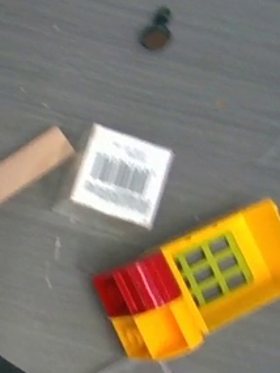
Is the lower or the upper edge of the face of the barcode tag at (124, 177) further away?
The upper edge.
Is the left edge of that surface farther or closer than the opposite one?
Closer.
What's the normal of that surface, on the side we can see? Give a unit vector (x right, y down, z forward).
(0.38, -0.21, -0.90)
